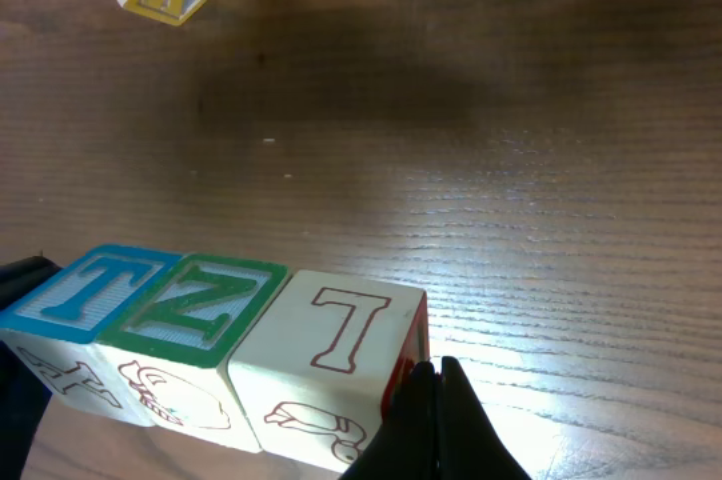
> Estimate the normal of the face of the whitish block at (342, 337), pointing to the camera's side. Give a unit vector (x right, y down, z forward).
[-0.07, -0.79, -0.62]
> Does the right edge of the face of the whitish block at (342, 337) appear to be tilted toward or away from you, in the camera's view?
Toward
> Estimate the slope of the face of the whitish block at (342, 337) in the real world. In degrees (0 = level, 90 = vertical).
65 deg
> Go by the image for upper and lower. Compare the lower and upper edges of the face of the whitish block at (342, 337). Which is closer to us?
Lower
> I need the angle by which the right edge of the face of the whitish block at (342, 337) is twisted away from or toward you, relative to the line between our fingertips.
Away by 1 deg
